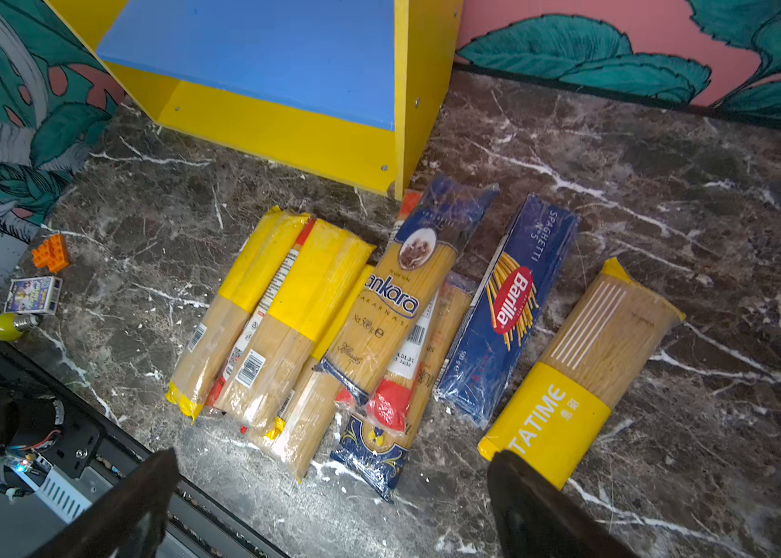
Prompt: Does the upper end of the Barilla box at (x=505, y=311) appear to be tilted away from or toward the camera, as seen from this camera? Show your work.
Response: Ends: upper (x=558, y=201); lower (x=456, y=411)
Axis, lower to upper (right, down, forward): (0.49, -0.83, 0.28)
Result: Away.

